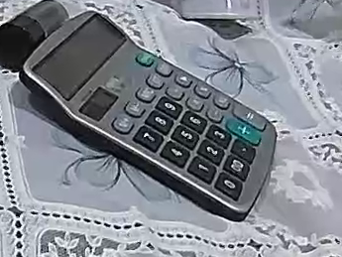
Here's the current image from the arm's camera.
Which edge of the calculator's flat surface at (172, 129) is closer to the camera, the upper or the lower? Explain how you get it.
Normal (right, down, forward): (0.40, -0.76, -0.51)
Result: lower
